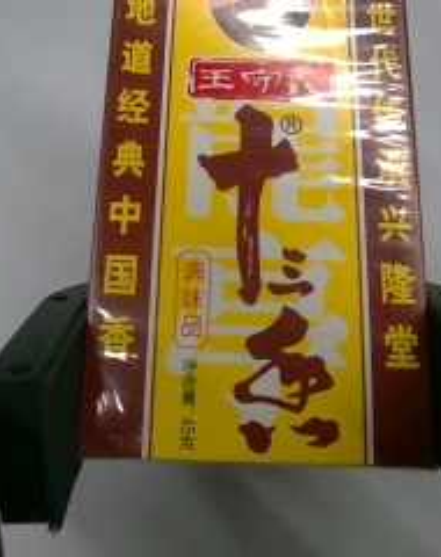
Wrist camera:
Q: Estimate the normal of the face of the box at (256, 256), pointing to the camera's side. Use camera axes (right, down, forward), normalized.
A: (0.02, -0.23, -0.97)
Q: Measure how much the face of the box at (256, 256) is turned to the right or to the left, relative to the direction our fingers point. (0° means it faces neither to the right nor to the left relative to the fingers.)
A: Left by 1°.
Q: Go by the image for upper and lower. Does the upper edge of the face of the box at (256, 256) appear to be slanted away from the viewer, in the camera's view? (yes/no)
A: Yes.
